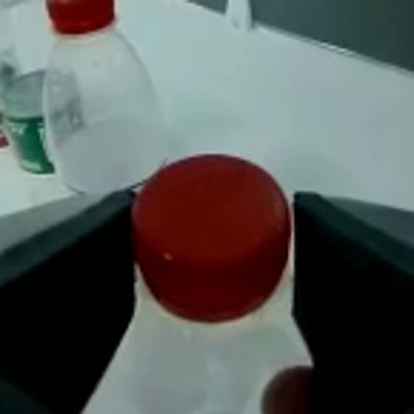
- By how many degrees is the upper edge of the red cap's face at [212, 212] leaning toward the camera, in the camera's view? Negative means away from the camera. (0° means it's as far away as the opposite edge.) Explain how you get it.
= Normal (right, down, forward): x=-0.05, y=-0.58, z=-0.81
Result: -35
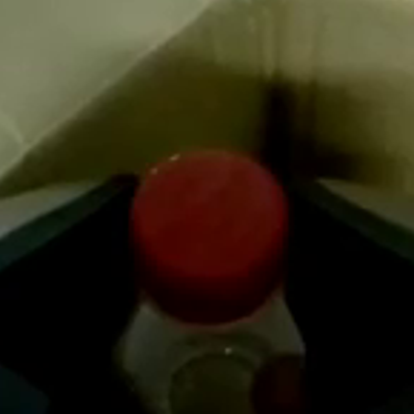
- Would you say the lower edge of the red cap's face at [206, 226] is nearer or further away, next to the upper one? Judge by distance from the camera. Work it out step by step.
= Normal (right, down, forward): x=-0.05, y=-0.32, z=-0.95
Result: nearer
